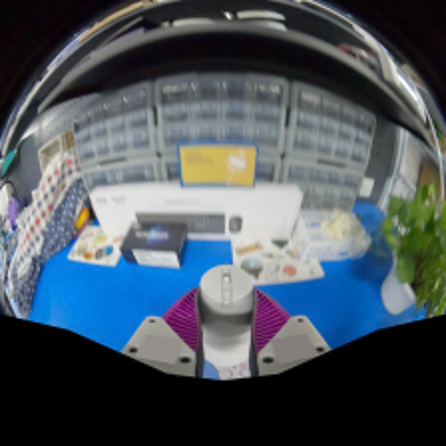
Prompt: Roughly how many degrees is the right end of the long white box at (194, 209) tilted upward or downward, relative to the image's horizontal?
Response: 3 deg down

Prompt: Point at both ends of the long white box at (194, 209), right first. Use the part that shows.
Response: (301, 215) and (90, 206)

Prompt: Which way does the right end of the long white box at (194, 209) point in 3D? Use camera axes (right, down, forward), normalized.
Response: (1.00, 0.05, 0.03)

